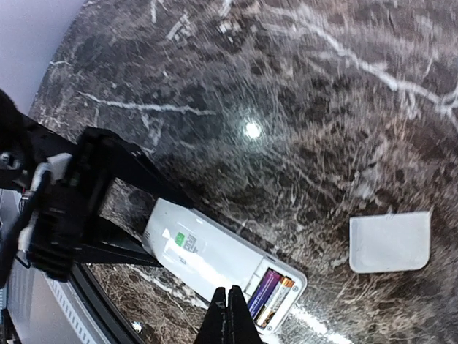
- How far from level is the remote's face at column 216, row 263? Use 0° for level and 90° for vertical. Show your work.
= Normal (right, down, forward): [-0.41, -0.16, -0.90]
Up: [-0.44, -0.14, -0.88]
Result: 2°
